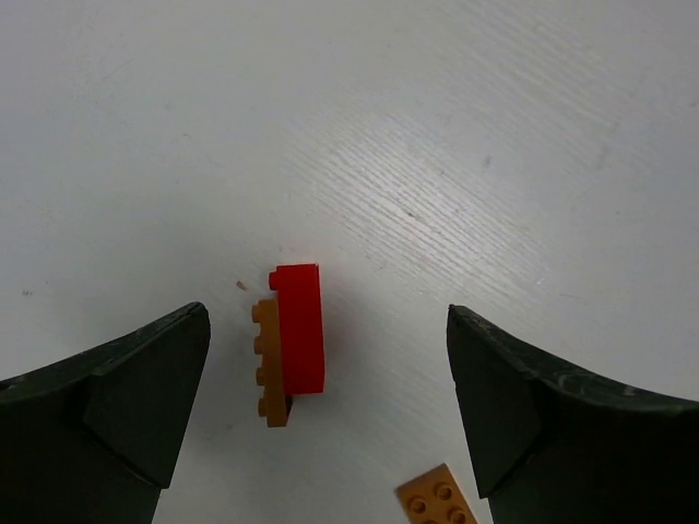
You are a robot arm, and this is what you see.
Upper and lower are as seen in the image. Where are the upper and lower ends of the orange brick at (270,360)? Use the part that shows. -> (264,297) and (276,427)
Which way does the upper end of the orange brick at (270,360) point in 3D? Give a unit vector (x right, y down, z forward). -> x=-0.08, y=-1.00, z=-0.02
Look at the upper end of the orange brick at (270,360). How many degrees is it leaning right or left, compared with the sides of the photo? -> Left by 5°.
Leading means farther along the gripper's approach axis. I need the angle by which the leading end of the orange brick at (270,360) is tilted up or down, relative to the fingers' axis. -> Up by 41°.
